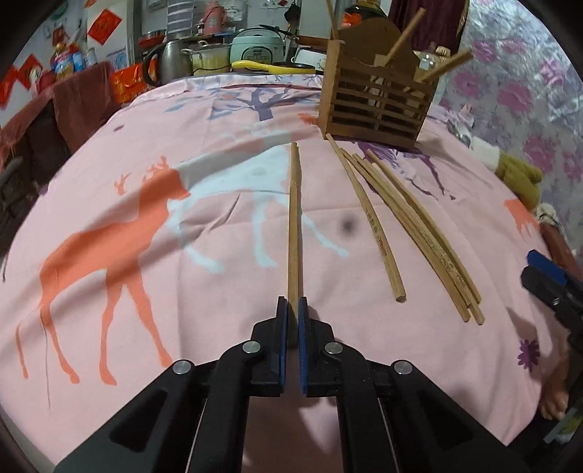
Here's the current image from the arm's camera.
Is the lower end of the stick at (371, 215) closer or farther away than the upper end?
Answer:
Closer.
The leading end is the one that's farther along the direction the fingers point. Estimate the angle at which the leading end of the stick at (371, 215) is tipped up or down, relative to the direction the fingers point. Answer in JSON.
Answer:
{"direction": "up", "degrees": 40}
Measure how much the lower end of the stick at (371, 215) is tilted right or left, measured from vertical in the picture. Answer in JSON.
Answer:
{"direction": "right", "degrees": 24}
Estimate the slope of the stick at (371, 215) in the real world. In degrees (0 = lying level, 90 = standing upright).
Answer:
1 degree.
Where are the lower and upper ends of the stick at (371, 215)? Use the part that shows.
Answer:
(403, 301) and (329, 133)
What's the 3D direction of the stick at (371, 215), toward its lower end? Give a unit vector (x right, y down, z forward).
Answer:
(0.11, 0.79, -0.61)
